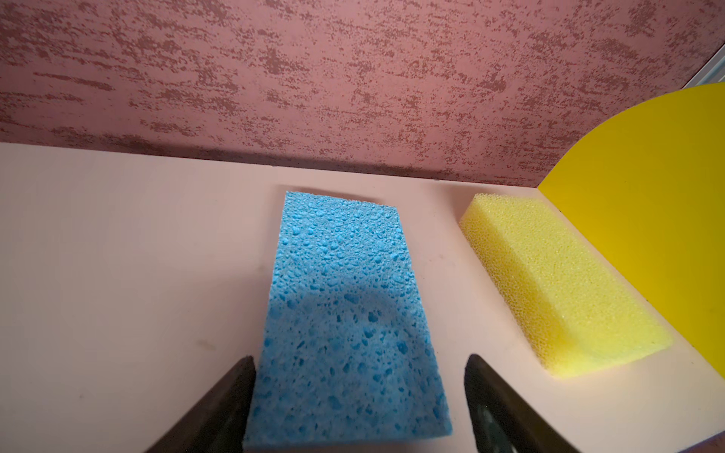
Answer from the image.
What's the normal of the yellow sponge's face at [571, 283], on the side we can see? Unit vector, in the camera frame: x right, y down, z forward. (0.23, -0.69, -0.69)
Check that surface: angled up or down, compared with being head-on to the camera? up
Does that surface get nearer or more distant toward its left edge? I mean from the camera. nearer
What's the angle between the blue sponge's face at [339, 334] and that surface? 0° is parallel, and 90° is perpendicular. 4°
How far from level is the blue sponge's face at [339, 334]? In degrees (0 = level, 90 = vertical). 3°
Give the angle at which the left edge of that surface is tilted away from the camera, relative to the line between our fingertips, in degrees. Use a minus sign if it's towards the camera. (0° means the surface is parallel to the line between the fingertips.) -14
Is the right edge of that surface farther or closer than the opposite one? farther
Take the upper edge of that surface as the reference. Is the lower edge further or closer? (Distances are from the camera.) closer
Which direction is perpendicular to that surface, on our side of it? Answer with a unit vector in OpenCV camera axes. (0.26, -0.72, -0.64)
